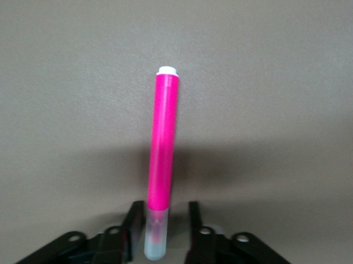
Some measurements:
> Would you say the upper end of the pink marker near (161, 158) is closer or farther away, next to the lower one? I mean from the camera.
closer
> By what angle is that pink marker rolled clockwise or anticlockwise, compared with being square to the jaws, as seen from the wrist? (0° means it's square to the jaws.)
6 degrees clockwise
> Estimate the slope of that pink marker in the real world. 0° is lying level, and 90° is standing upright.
1 degree
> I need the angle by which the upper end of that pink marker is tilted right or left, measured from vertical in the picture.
4 degrees right
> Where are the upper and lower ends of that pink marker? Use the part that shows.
(168, 66) and (154, 259)
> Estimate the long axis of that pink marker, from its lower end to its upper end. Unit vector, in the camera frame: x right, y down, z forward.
[0.08, -0.99, -0.08]
